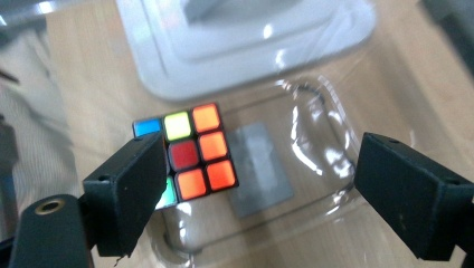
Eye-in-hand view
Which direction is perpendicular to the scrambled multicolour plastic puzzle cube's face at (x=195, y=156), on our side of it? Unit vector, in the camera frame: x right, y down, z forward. (0.09, -0.19, -0.98)
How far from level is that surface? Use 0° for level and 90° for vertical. 3°.
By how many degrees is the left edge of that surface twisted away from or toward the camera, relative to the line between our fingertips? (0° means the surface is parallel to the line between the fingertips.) 5° toward.
